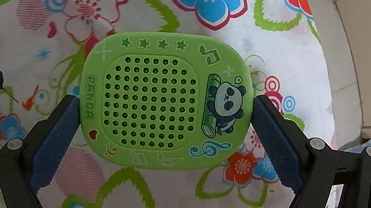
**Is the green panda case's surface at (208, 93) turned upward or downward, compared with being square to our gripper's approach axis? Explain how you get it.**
Normal (right, down, forward): [0.08, 0.11, -0.99]
Fingers: [-0.08, -0.53, 0.84]
Result: upward

